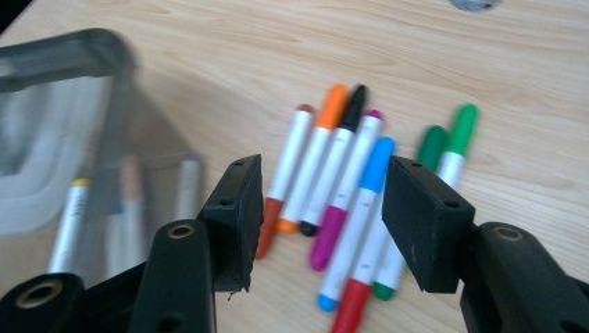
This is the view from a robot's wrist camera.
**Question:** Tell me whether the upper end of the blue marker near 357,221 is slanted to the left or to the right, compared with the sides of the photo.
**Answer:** right

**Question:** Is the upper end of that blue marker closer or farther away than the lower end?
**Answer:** farther away

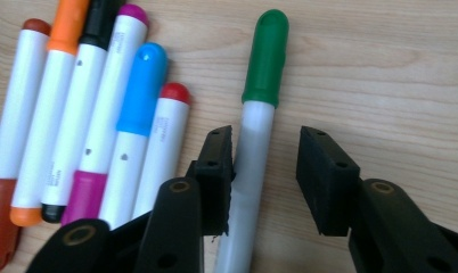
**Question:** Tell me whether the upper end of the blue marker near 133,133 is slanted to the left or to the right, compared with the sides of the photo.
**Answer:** right

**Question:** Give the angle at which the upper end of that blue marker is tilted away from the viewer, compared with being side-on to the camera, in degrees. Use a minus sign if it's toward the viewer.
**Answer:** 5

